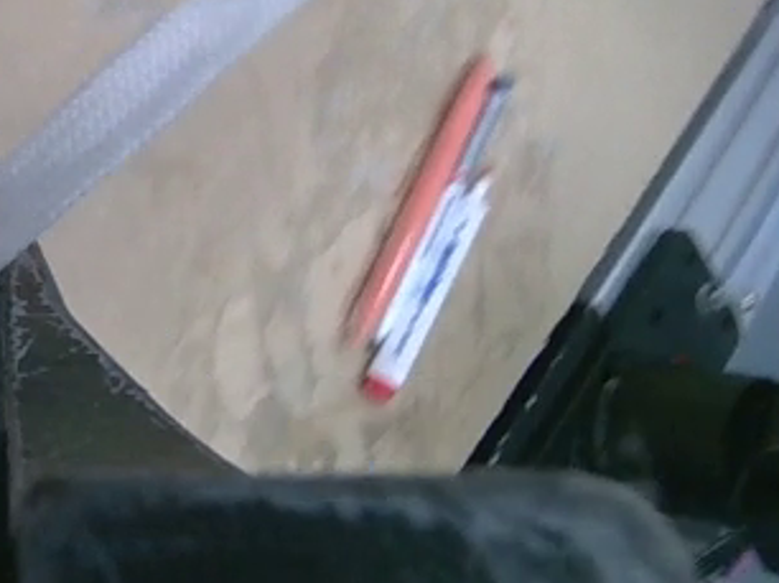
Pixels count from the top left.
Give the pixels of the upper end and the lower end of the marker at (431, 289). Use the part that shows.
(488, 177) and (372, 401)
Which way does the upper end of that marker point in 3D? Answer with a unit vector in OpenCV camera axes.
(0.44, -0.81, 0.40)
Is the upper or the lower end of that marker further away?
upper
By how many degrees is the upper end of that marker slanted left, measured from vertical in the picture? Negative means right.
-27
